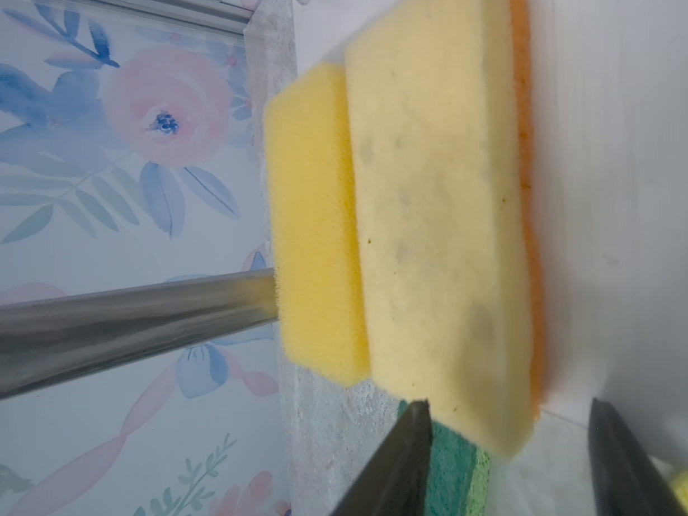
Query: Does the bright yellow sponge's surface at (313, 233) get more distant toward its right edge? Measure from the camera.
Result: No.
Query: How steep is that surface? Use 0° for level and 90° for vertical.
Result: 6 degrees.
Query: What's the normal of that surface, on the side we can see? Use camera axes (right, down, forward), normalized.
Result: [-0.86, 0.13, -0.49]
